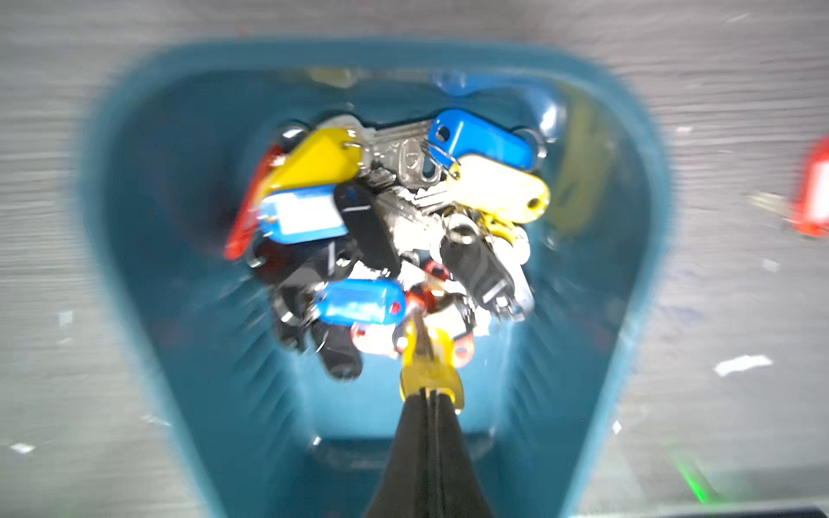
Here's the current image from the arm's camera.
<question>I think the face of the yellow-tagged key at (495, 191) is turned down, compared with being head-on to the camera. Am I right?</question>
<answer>yep</answer>
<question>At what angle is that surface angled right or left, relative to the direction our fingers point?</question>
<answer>right by 3°</answer>
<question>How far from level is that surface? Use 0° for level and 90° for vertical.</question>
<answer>6°</answer>
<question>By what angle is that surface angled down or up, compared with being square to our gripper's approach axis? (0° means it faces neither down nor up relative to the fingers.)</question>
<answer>down by 3°</answer>
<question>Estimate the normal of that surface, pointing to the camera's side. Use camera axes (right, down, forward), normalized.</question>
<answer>x=0.04, y=0.52, z=-0.85</answer>
